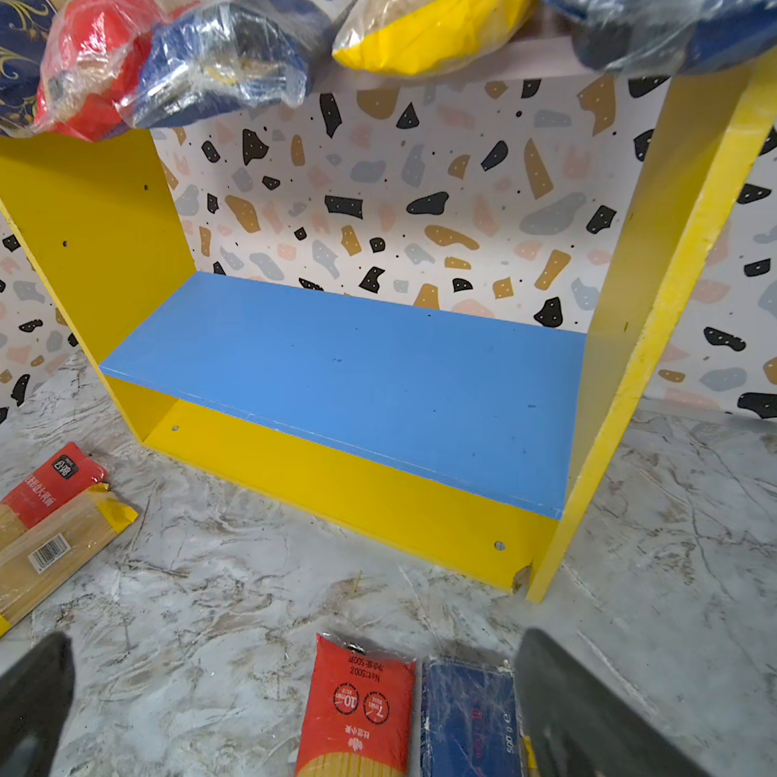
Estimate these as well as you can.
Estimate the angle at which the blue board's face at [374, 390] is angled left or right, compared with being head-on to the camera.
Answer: Left by 3 degrees.
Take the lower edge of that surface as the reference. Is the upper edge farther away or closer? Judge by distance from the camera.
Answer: Farther away.
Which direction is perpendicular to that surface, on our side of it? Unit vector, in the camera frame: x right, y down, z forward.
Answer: x=-0.02, y=-0.71, z=-0.70
